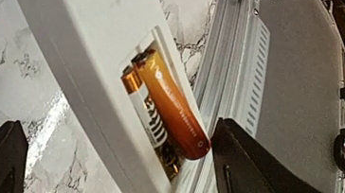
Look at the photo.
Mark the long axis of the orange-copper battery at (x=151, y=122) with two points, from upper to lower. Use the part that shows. (x=126, y=68) and (x=177, y=176)
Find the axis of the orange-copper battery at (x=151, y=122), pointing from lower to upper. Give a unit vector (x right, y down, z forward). x=-0.31, y=-0.77, z=-0.56
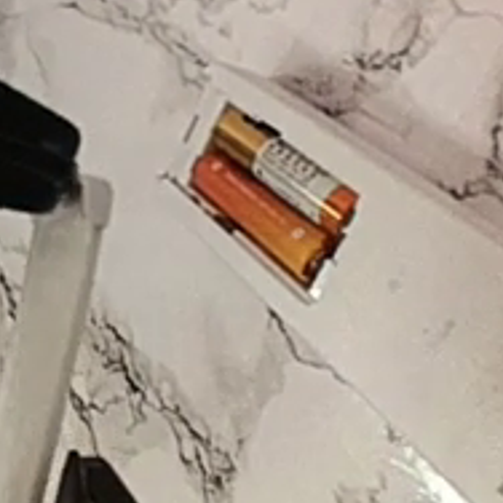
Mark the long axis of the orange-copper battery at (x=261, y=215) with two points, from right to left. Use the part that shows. (x=325, y=267) and (x=196, y=163)
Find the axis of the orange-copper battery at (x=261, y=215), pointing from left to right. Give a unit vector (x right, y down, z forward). x=0.55, y=0.48, z=-0.68
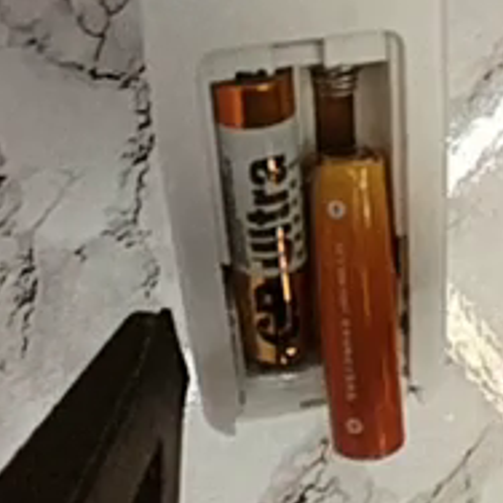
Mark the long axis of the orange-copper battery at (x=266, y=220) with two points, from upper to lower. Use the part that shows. (x=253, y=73) and (x=281, y=366)
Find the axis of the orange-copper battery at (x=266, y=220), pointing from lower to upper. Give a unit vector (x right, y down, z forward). x=-0.08, y=-0.83, z=-0.54
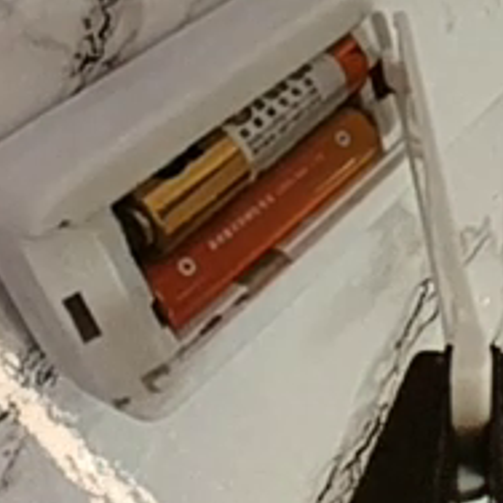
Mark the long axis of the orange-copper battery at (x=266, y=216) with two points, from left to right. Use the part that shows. (x=158, y=309) and (x=372, y=121)
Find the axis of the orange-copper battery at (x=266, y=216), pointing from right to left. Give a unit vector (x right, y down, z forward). x=-0.67, y=0.61, z=-0.41
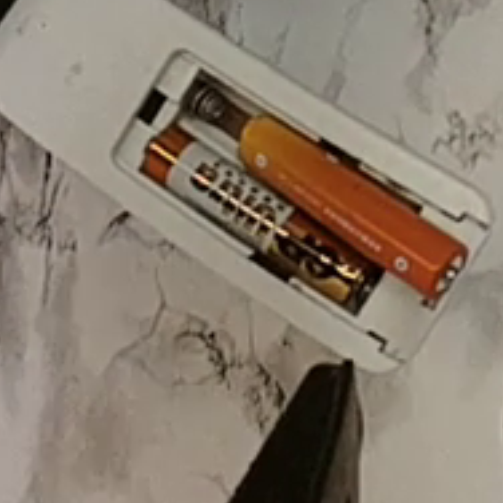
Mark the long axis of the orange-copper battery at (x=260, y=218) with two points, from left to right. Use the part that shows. (x=154, y=139) and (x=369, y=294)
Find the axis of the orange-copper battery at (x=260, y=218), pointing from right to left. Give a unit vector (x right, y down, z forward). x=-0.79, y=-0.58, z=0.20
